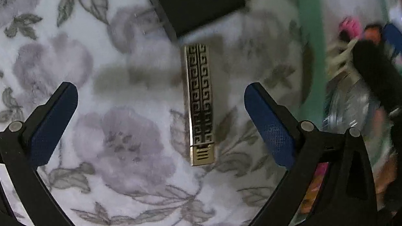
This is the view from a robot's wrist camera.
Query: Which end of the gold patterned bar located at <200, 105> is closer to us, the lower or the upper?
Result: upper
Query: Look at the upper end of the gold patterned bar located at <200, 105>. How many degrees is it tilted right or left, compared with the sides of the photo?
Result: left by 4°
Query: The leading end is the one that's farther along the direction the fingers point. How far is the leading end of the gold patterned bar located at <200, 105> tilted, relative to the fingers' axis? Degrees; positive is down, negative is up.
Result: -62
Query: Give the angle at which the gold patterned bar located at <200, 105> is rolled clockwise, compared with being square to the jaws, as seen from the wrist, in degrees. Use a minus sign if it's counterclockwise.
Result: -5
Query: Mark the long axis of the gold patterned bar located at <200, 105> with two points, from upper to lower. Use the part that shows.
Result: <195, 43> and <202, 165>
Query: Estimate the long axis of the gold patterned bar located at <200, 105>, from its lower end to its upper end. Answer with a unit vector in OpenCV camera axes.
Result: (-0.07, -0.97, -0.22)
